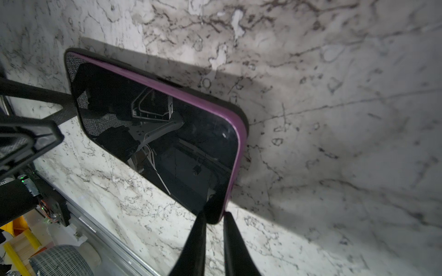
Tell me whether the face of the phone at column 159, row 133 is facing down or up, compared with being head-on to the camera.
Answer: Down.
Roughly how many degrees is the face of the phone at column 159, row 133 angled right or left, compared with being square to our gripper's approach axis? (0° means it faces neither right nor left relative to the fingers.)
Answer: Left by 27 deg.
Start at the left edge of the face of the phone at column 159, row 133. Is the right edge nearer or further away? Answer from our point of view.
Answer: Nearer.
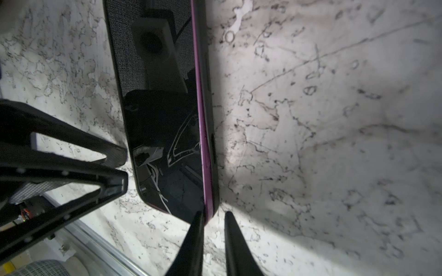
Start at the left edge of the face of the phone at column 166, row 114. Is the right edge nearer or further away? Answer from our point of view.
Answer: Nearer.
